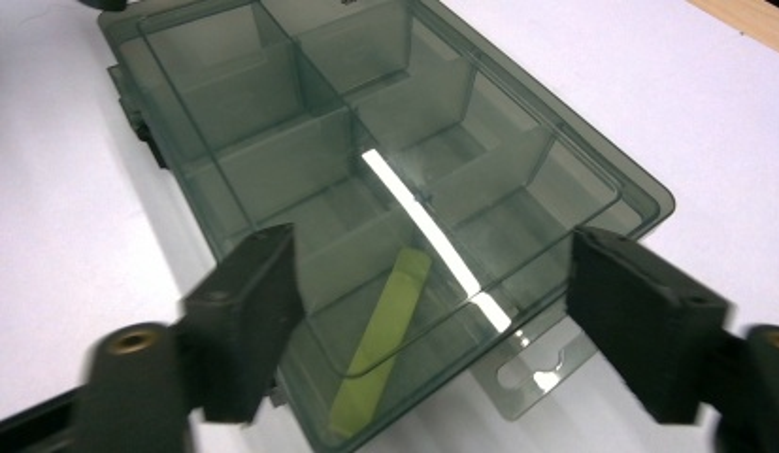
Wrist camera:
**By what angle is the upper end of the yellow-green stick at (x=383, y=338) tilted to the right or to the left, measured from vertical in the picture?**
Right by 22 deg

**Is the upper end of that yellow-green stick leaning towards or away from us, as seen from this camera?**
Away

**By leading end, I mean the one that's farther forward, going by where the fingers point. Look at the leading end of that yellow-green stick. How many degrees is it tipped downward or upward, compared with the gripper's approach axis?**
Up by 41 deg

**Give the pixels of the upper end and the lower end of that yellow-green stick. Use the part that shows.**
(x=419, y=250) and (x=342, y=437)

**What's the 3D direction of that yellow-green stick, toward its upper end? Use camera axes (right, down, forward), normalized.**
(0.37, -0.80, 0.48)

